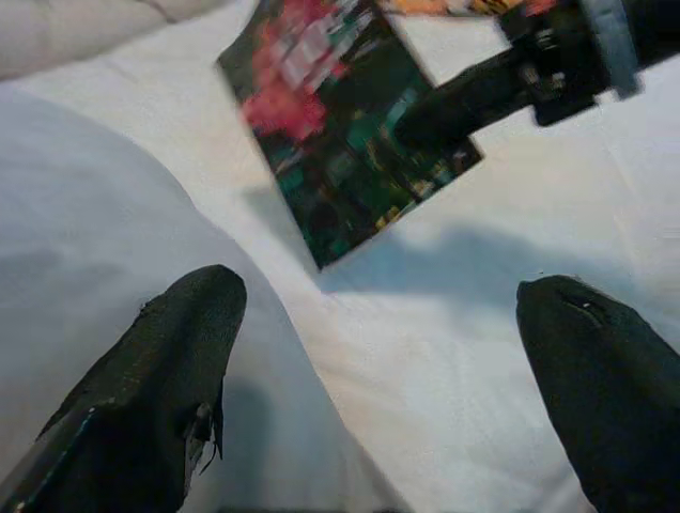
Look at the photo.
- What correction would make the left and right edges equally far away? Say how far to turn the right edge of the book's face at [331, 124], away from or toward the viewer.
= turn it away from the viewer by 40°
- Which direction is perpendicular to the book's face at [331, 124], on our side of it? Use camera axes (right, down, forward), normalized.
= [-0.62, 0.21, -0.75]
